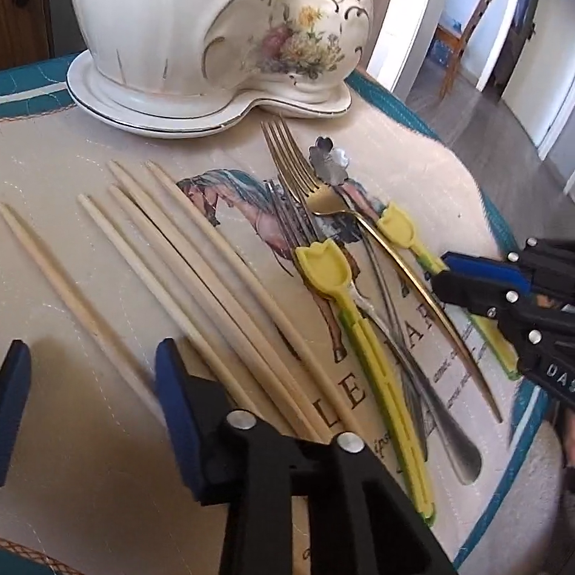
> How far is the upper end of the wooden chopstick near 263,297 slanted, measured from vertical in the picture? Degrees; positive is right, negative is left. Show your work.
Ends: upper 147,161; lower 362,441
Result: -38
